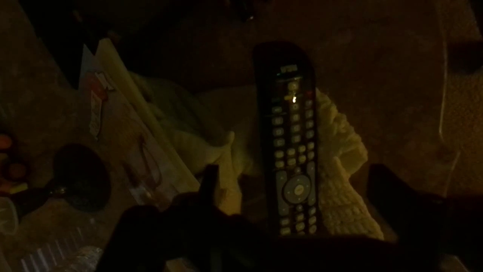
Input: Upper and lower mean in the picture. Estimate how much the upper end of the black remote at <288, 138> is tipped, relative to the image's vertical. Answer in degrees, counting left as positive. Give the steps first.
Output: Ends: upper <281, 40>; lower <295, 236>
Result: 4
